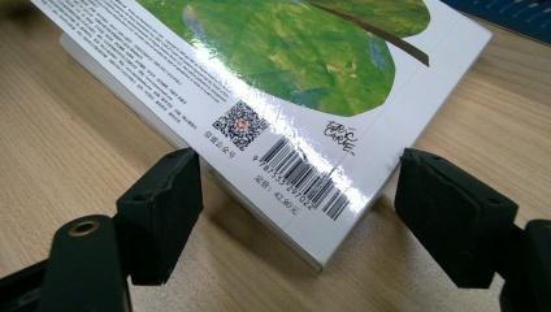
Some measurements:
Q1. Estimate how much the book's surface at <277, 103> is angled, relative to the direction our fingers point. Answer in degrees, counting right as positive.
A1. 3

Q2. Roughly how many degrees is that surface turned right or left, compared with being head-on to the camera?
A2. 3 deg right

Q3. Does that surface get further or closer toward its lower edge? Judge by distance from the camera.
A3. Closer

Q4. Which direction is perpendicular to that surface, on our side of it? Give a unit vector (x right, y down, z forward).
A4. (0.04, -0.35, -0.93)

